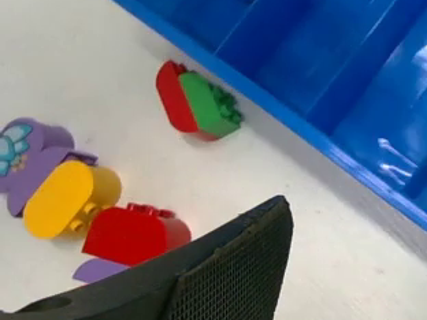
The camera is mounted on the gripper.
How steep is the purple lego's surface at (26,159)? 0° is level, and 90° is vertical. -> 1 deg
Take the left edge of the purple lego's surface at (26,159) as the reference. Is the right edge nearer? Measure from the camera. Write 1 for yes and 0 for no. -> 1
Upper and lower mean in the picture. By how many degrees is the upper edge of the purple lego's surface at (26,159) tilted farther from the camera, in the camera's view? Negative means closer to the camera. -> 14
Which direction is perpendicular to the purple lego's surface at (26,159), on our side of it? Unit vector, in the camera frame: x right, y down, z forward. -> x=-0.46, y=-0.17, z=-0.87
